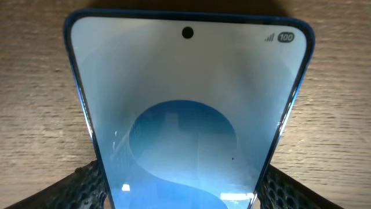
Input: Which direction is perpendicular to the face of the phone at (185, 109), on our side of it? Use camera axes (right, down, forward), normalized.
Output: [-0.03, 0.47, -0.88]
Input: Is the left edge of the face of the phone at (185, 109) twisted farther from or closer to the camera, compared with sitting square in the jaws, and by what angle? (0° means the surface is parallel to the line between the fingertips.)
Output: Farther by 1°
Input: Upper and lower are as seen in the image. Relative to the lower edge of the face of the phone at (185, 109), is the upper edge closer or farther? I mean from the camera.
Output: Closer
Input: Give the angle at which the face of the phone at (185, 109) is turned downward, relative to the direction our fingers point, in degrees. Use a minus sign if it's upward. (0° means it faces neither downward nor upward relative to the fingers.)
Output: 2
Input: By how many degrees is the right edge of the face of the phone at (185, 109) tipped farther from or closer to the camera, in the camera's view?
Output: Closer by 2°
